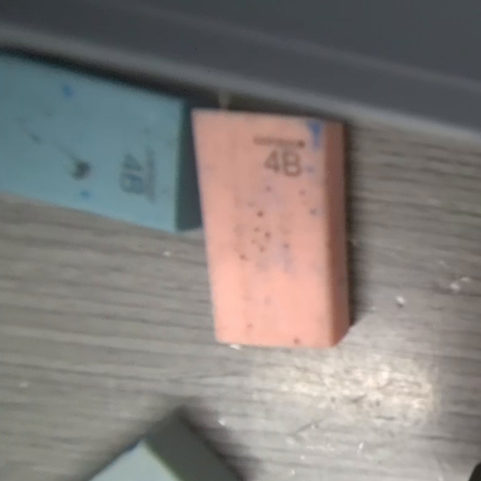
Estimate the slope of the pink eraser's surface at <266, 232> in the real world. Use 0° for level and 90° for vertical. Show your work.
Normal (right, down, forward): x=-0.57, y=0.21, z=-0.79
Up: x=-0.58, y=0.24, z=-0.78
Result: 2 deg
